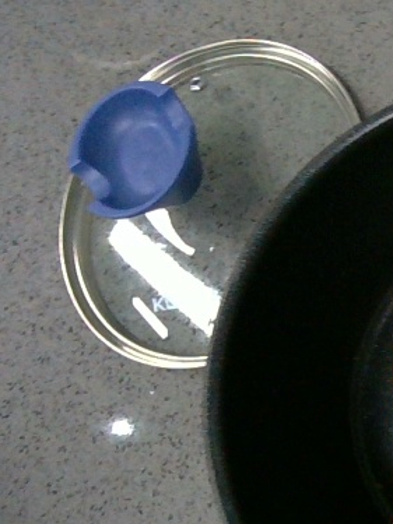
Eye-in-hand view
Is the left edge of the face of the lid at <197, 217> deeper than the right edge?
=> Yes.
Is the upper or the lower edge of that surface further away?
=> The upper edge.
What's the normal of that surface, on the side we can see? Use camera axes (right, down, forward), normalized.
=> x=-0.60, y=-0.31, z=-0.74
